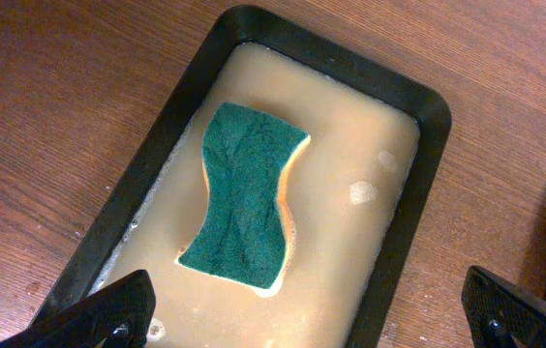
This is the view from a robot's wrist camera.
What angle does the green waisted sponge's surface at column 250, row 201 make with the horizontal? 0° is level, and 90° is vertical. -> 1 degree
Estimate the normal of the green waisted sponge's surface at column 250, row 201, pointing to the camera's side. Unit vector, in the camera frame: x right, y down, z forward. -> (0.01, -0.22, -0.97)
